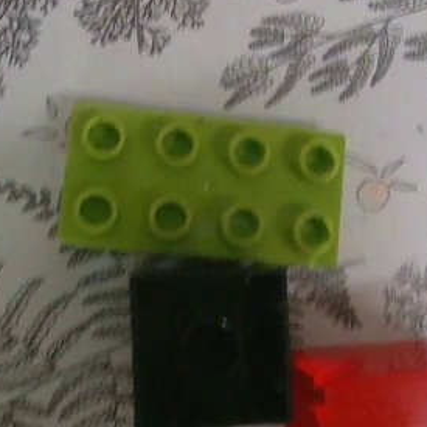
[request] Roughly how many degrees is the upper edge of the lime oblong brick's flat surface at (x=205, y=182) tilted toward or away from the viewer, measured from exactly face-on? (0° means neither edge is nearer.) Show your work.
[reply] Normal (right, down, forward): (0.14, -0.03, -0.99)
Result: 5 degrees away
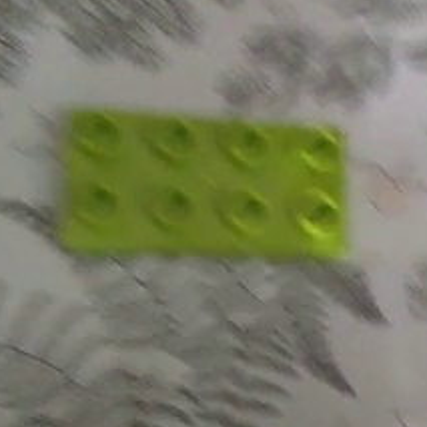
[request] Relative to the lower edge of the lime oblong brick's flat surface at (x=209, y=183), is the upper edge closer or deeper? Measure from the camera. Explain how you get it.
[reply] Normal (right, down, forward): (0.00, -0.37, -0.93)
Result: deeper
